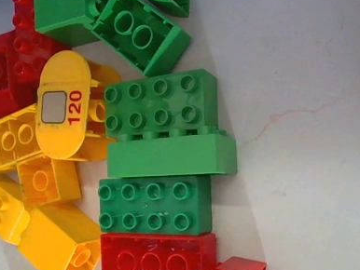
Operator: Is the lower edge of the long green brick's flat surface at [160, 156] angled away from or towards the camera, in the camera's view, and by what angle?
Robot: 4° towards.
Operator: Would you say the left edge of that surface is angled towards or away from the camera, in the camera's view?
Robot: Away.
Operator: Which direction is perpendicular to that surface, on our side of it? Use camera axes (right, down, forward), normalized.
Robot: (-0.45, -0.12, -0.89)
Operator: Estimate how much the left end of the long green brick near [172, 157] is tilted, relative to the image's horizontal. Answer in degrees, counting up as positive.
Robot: -4
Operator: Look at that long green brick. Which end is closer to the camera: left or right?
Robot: Right.
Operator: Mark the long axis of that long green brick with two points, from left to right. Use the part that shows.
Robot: [106, 161] and [236, 153]
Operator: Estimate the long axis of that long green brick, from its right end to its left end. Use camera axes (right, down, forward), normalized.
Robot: (-0.90, 0.09, 0.42)
